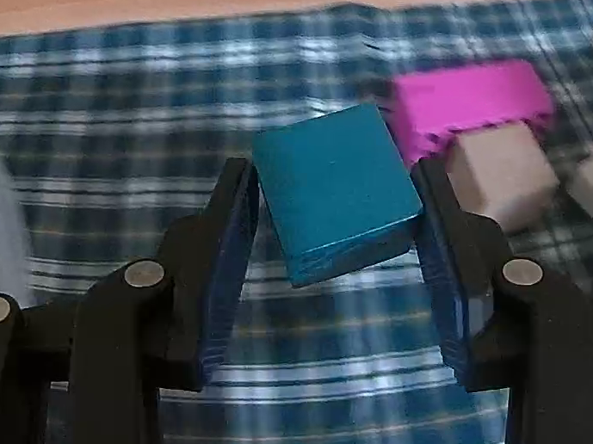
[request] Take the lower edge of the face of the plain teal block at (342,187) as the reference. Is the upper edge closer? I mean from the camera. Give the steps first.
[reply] Normal (right, down, forward): (-0.06, -0.36, -0.93)
Result: no
